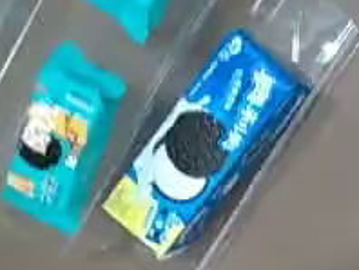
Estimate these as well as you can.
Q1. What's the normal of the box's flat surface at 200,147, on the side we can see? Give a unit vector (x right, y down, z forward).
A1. x=-0.41, y=-0.01, z=-0.91

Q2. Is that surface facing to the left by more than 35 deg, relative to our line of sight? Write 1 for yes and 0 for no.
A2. 0

